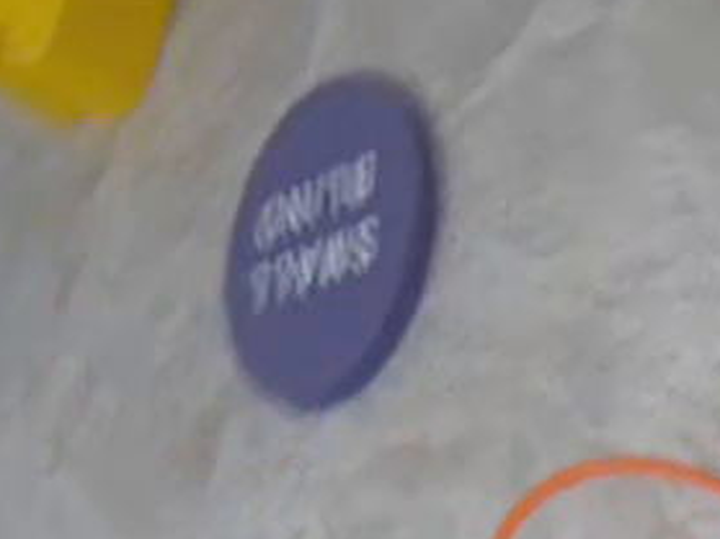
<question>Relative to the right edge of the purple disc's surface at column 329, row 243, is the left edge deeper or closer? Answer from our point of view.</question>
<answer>deeper</answer>
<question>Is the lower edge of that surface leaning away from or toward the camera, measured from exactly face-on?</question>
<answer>toward</answer>
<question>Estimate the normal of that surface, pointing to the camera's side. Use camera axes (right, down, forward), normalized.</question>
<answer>(-0.79, -0.37, -0.48)</answer>
